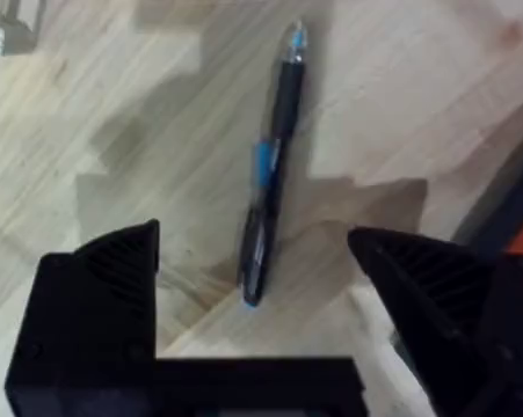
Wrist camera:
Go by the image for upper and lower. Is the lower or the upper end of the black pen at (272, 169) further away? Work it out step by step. Ends: upper (302, 21); lower (245, 303)
Axis, lower to upper (right, down, forward): (0.18, -0.94, -0.28)
Result: The lower end
